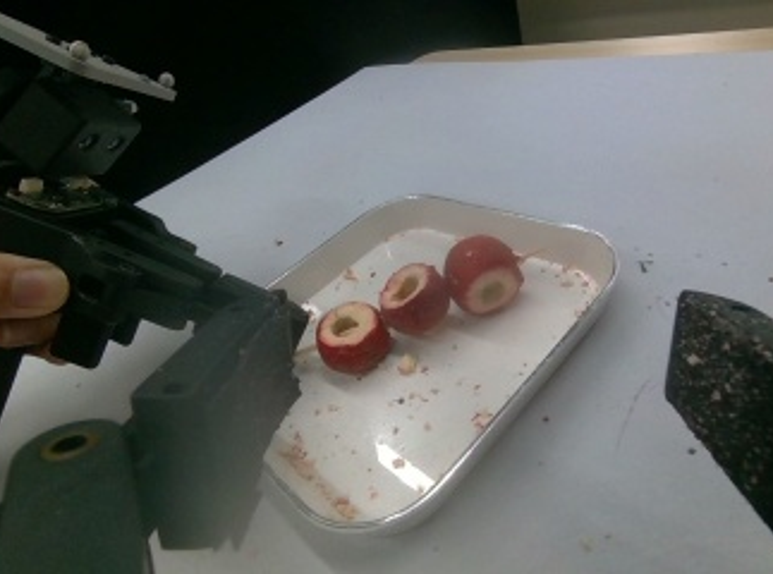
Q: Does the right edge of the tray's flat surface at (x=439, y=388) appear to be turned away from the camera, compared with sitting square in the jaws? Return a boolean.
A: False
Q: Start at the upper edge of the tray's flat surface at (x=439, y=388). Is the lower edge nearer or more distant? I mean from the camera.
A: Nearer.
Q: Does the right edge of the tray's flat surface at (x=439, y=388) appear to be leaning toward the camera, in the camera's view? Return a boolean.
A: True
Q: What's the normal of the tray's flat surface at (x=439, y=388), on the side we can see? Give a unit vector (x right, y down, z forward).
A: (-0.35, -0.75, -0.56)
